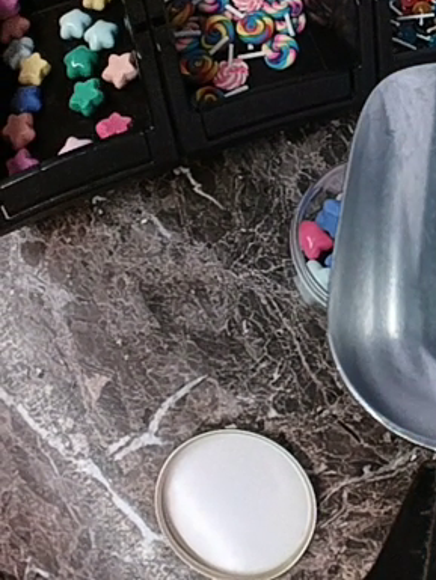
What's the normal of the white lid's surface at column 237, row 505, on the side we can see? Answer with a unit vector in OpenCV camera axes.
x=-0.09, y=-0.19, z=-0.98
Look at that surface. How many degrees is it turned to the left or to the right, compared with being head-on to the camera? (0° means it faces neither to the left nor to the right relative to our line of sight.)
4 degrees to the left
